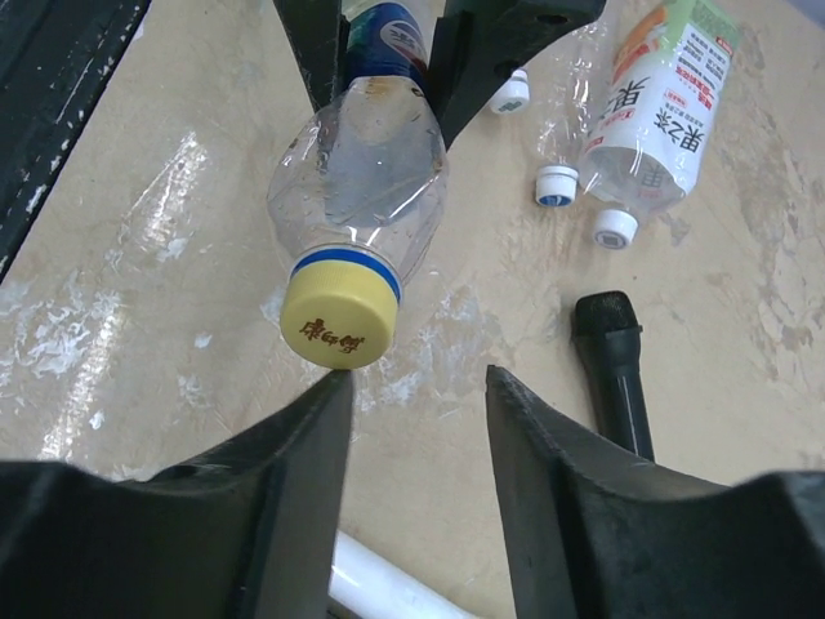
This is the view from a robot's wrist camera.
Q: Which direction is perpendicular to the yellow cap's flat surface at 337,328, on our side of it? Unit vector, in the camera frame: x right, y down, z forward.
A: [-0.05, 0.65, -0.76]
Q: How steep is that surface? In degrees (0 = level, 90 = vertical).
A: 54 degrees
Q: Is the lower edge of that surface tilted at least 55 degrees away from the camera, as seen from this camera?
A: no
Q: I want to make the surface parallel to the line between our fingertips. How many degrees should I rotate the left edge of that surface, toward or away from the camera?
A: turn it 2 degrees toward the camera
